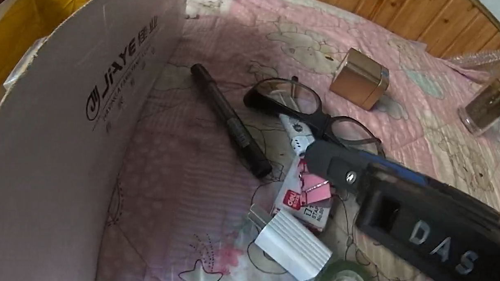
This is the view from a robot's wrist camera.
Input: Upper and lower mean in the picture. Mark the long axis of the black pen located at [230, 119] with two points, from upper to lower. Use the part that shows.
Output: [194, 64] and [265, 176]
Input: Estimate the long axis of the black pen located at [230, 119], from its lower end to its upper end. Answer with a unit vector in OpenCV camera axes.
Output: (-0.48, -0.75, 0.46)
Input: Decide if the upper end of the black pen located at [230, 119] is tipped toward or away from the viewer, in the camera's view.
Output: away
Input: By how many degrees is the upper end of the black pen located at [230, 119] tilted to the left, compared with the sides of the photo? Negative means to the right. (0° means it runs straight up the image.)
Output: 33
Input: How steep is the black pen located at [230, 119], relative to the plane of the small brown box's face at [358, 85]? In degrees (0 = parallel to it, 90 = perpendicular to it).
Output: 39 degrees
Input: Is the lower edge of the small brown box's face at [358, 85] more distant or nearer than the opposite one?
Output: more distant
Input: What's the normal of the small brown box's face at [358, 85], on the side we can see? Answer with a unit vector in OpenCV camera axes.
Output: (-0.37, 0.68, -0.63)
